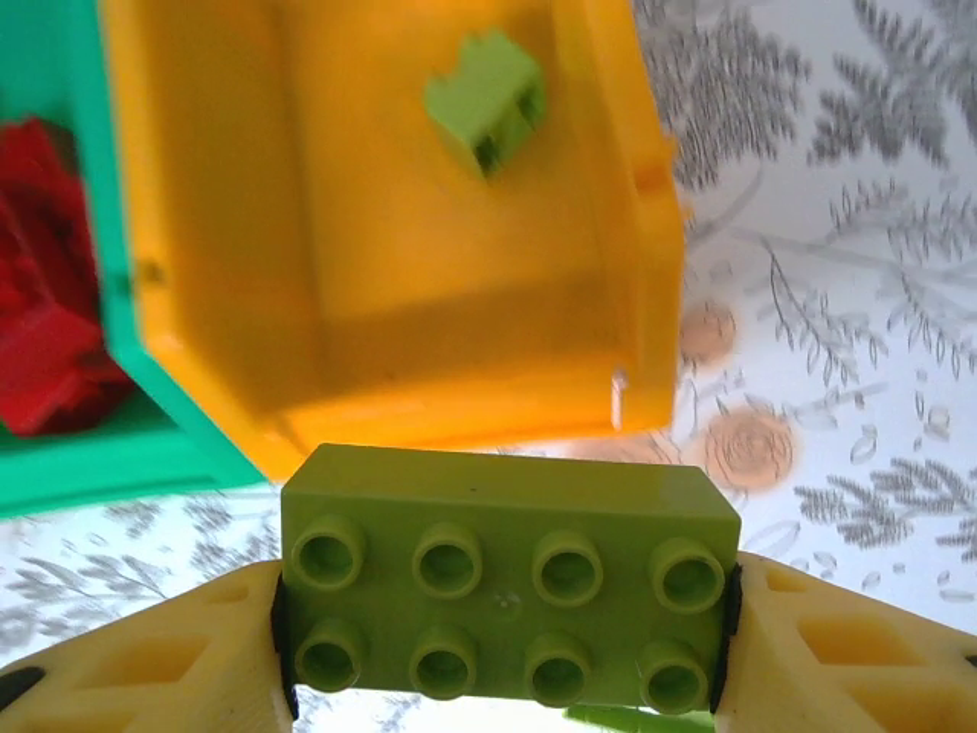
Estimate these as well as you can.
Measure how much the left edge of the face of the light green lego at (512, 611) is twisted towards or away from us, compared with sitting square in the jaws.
2 deg away
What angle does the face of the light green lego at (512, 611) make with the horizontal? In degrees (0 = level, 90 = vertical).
14 deg
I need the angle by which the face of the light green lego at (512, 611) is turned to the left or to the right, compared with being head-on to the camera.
0 deg
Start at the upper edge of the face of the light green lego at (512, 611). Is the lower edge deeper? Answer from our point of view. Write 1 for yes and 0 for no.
1
